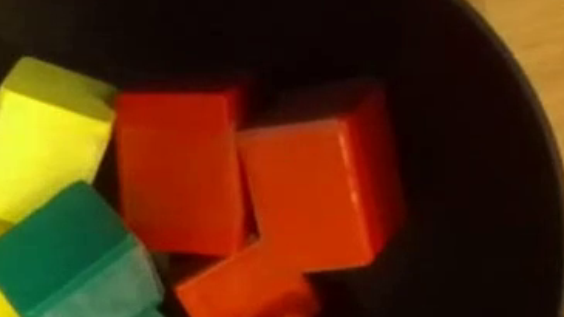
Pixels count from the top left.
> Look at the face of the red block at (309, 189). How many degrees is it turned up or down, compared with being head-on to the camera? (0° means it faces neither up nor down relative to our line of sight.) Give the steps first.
Normal (right, down, forward): [-0.36, 0.41, -0.84]
Result: 27° down.
